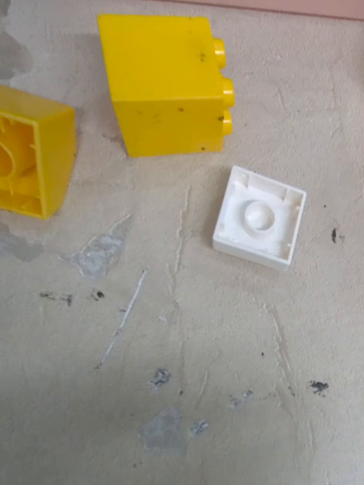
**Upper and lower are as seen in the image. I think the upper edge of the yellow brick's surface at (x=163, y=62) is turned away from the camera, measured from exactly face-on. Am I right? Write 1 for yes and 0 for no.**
1

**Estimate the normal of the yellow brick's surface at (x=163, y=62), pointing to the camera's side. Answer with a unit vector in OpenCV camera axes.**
(-0.05, -0.37, -0.93)

